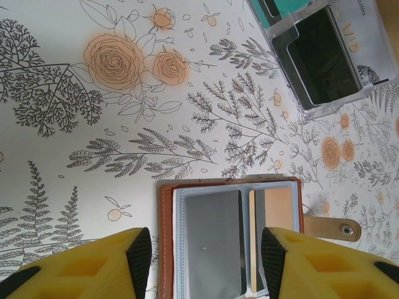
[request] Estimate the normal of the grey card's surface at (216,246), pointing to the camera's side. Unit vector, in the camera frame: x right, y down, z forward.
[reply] [0.51, -0.08, -0.85]
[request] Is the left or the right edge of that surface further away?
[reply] the right edge
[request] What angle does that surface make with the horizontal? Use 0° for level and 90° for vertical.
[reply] 1°
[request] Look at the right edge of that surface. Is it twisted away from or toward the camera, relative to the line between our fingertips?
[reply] away from the camera
